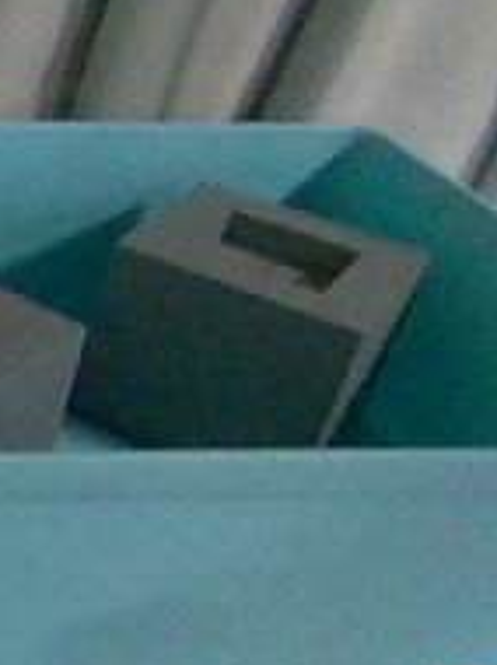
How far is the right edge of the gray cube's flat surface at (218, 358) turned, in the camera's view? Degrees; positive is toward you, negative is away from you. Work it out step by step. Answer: Normal (right, down, forward): x=-0.32, y=0.36, z=-0.88
Result: 21
